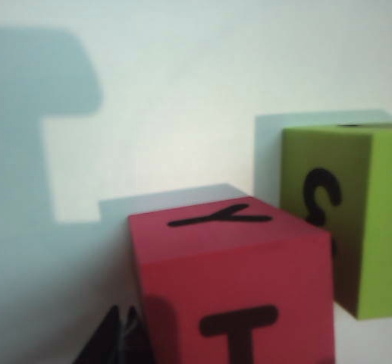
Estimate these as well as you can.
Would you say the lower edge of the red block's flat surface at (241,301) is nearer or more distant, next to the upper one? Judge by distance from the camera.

more distant

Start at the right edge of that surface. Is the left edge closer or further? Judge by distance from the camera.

closer

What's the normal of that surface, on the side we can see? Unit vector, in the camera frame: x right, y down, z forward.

(0.21, 0.13, -0.97)

